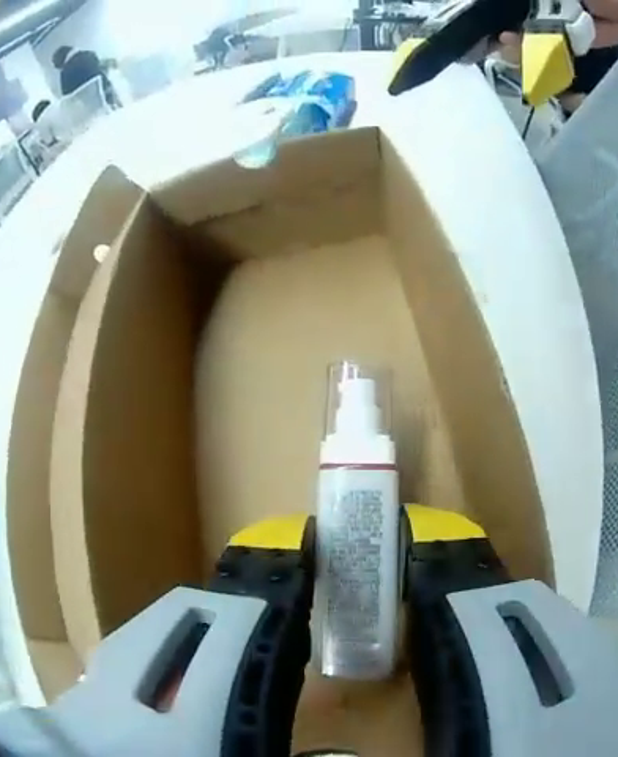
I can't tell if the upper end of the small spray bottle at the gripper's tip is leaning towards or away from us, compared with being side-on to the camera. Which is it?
away

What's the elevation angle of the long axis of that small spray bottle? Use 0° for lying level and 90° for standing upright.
12°

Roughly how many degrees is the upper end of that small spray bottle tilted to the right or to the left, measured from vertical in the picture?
0°

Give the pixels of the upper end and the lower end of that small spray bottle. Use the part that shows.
[355, 363] and [357, 679]

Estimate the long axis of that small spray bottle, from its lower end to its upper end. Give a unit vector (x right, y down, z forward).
(0.07, -0.83, 0.56)

